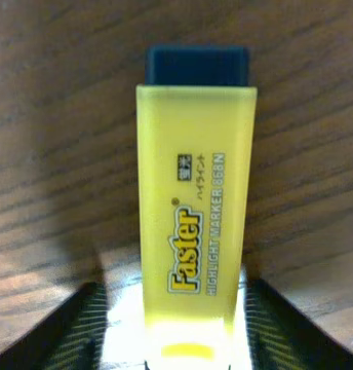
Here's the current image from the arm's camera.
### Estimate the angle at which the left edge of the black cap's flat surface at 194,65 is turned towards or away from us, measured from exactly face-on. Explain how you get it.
Normal (right, down, forward): x=-0.07, y=0.08, z=-0.99
Result: Away by 1 deg

